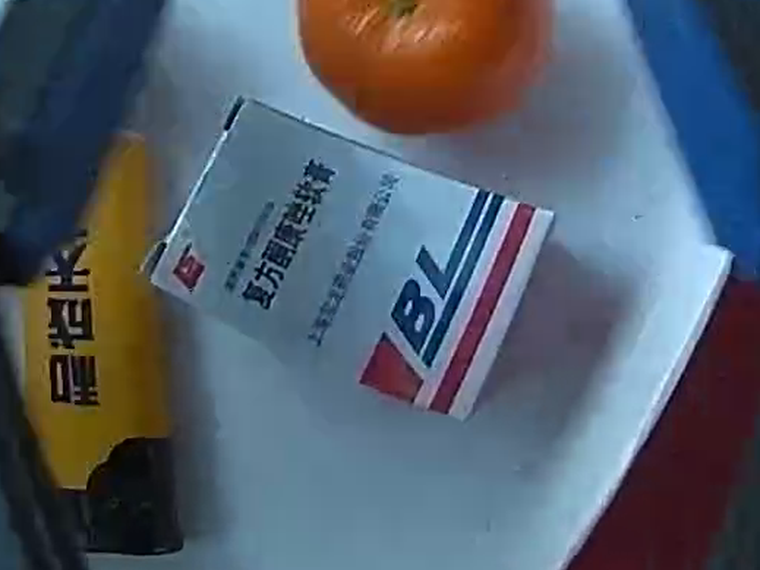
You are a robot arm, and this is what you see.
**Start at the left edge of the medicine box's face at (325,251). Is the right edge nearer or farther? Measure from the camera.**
nearer

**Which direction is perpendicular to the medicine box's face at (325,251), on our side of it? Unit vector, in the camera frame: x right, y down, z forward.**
x=-0.14, y=0.05, z=-0.99

